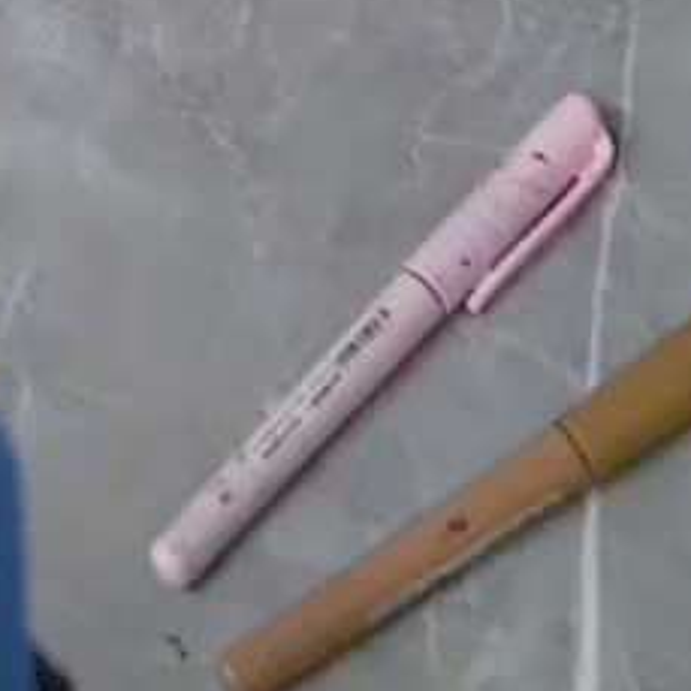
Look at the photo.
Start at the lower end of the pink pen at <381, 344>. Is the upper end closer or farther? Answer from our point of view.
Farther
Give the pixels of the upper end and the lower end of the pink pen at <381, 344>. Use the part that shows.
<606, 118> and <156, 570>
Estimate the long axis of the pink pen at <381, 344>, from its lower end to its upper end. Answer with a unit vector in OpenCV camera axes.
[0.70, -0.65, 0.30]
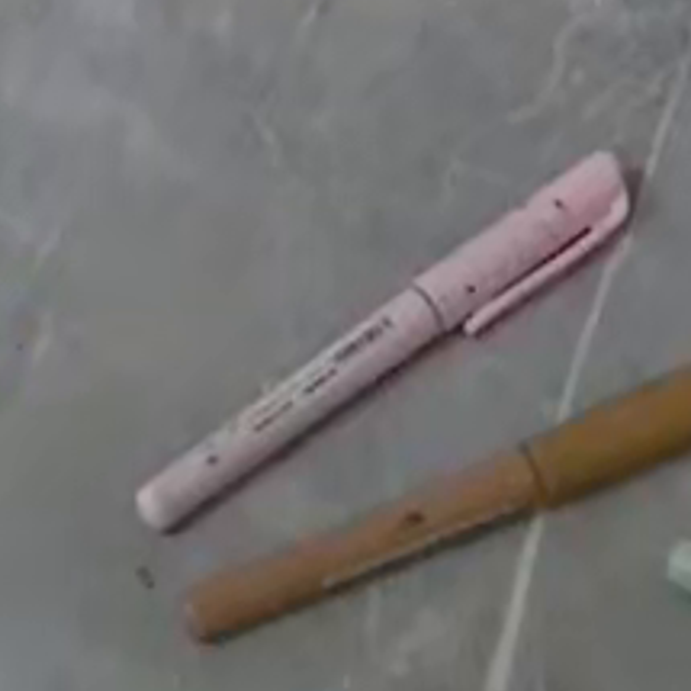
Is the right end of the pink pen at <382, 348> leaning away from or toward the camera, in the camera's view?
Away
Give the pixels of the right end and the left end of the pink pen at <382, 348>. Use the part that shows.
<632, 177> and <139, 514>
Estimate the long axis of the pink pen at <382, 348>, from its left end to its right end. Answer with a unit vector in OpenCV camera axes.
[0.80, -0.52, 0.28]
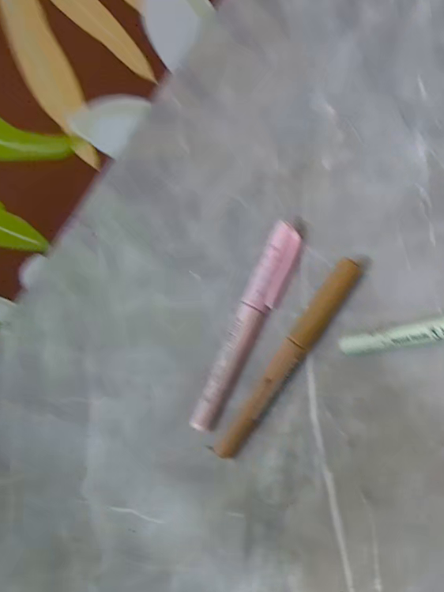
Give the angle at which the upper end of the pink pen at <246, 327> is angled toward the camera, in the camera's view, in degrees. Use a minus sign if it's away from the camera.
-2
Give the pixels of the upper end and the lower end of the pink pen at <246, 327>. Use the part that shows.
<293, 226> and <198, 430>
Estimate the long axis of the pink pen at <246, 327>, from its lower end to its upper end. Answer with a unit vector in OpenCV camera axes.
[0.44, -0.90, 0.06]
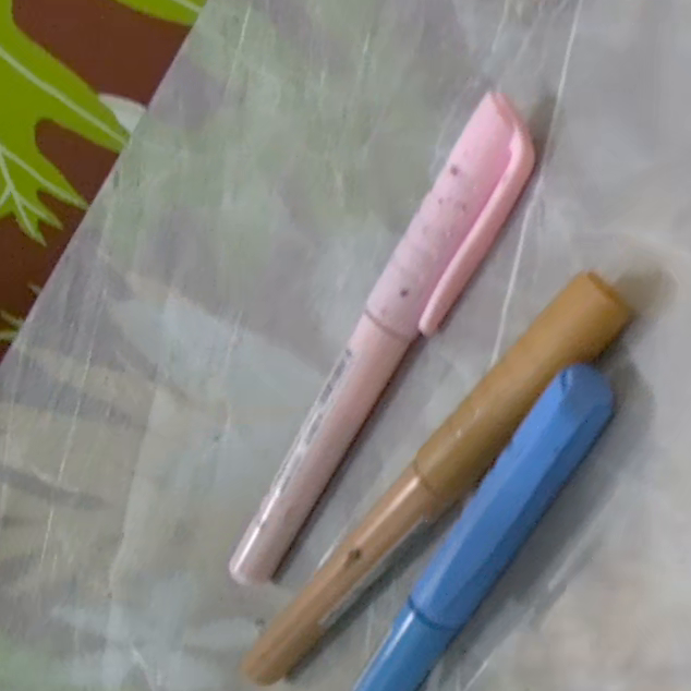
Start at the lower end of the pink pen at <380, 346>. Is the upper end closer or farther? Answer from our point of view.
Closer
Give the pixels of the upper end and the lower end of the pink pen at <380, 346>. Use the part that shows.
<521, 112> and <239, 582>
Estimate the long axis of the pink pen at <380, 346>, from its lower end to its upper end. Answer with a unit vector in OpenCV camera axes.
[0.50, -0.80, -0.33]
